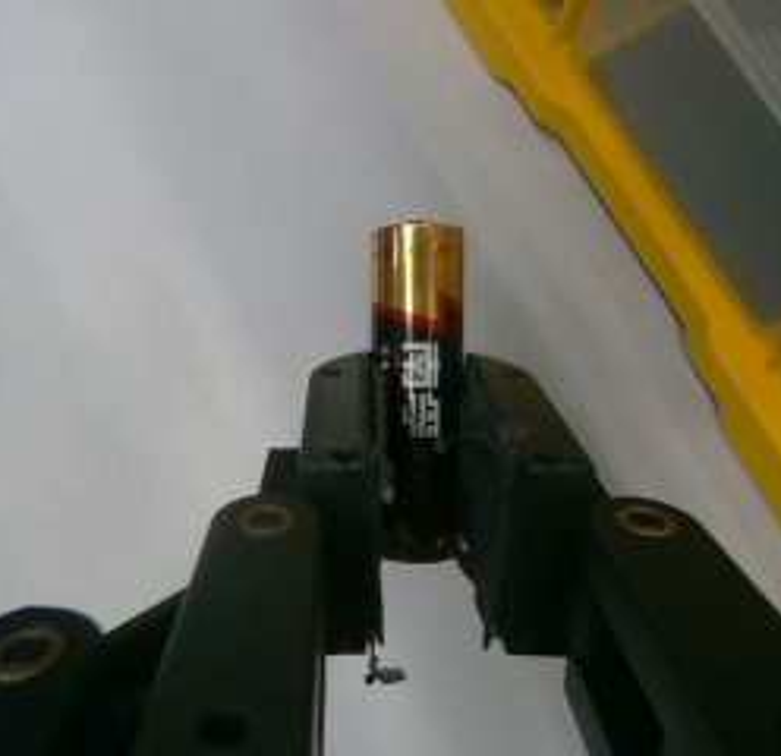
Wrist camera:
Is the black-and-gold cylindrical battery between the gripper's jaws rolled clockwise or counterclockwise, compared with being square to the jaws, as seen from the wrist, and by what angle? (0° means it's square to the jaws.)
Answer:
counterclockwise by 3°
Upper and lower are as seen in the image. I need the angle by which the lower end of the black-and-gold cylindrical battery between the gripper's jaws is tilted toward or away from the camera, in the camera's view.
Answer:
away from the camera by 14°
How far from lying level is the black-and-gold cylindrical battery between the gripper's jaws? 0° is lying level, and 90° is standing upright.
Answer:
23°
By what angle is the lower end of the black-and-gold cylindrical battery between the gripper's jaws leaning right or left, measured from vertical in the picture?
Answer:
right by 1°
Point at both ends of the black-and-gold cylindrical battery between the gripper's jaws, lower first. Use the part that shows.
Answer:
(421, 559) and (415, 221)
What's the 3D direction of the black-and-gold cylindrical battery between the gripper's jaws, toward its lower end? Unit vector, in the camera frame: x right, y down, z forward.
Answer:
x=0.03, y=0.98, z=0.22
